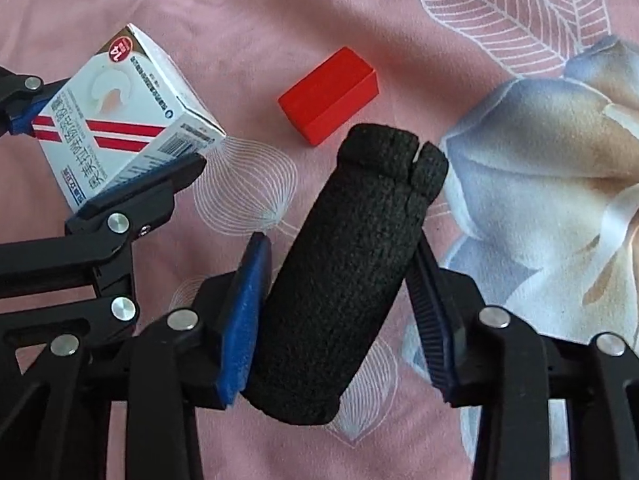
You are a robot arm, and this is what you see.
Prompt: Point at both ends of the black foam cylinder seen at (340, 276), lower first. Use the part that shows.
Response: (270, 417) and (406, 130)

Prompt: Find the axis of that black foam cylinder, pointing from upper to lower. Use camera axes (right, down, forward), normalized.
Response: [-0.43, 0.90, -0.06]

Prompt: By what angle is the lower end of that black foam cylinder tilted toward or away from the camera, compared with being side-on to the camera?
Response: 0 degrees

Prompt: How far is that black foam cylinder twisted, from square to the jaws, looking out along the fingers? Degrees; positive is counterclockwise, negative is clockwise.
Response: -29

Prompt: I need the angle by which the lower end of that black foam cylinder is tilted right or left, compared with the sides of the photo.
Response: 25 degrees left

